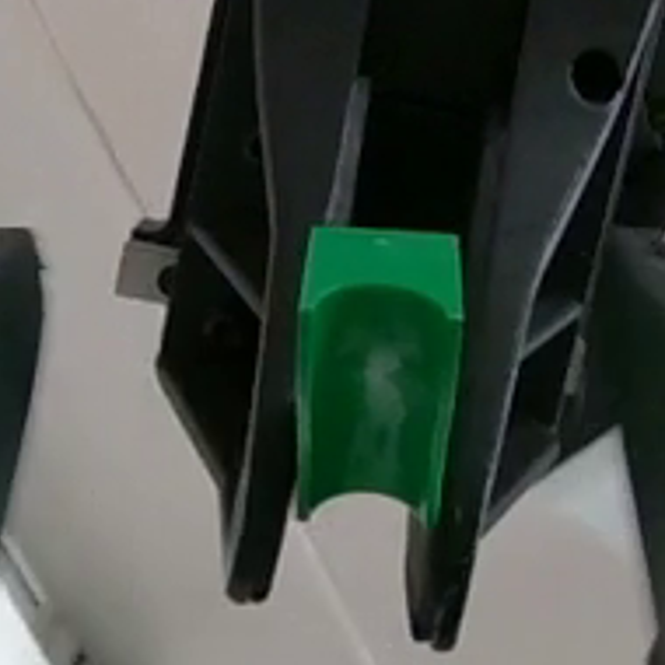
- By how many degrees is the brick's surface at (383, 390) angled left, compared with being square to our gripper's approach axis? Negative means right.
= -10
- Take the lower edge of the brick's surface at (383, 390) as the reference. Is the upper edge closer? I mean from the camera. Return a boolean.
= true
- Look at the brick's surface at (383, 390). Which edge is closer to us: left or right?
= left
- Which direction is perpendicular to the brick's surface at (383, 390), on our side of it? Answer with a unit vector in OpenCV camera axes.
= x=0.13, y=0.56, z=-0.82
